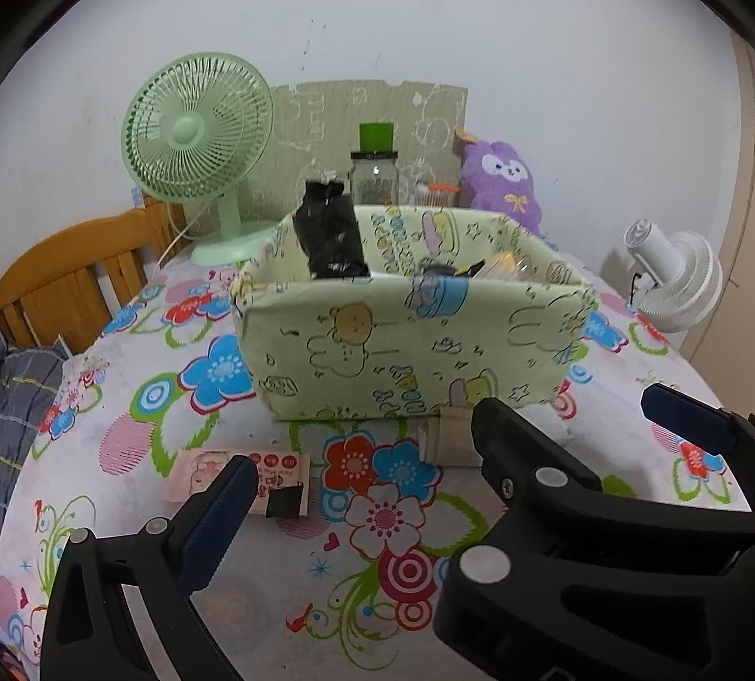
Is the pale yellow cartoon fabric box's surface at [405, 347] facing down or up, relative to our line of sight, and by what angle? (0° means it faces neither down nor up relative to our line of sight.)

39 degrees down

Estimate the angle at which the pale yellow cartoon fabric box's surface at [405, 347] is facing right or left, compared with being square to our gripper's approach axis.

6 degrees right

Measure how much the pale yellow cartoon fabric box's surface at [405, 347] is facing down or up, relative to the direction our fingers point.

27 degrees down

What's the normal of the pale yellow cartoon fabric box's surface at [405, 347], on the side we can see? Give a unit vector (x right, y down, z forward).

(0.06, 0.61, -0.79)

